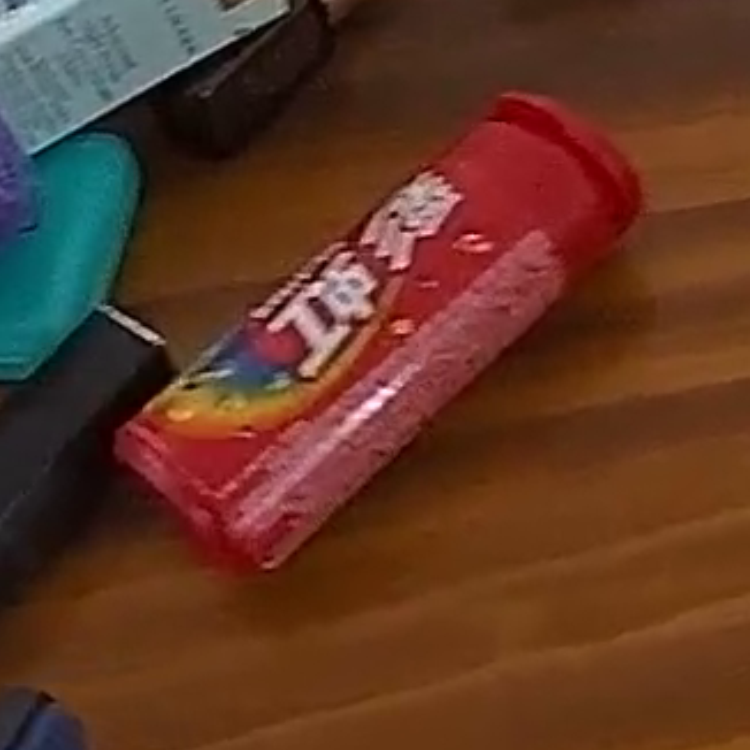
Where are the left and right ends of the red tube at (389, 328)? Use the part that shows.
(183, 530) and (598, 128)
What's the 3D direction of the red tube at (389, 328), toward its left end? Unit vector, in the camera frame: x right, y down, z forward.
x=-0.69, y=0.67, z=-0.26
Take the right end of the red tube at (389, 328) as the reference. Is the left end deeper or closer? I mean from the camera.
Closer.
